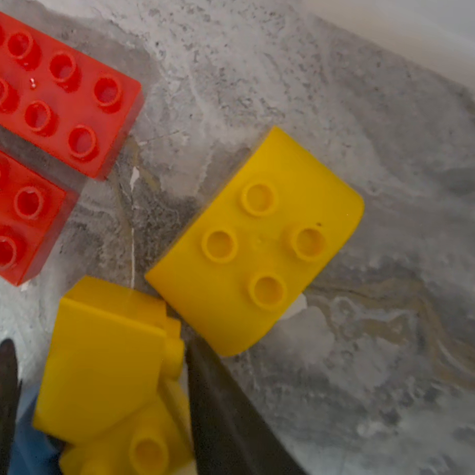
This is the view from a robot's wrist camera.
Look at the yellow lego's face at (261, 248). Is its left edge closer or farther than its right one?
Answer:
Closer.
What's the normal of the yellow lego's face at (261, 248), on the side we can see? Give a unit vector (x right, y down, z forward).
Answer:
(0.21, 0.07, -0.98)
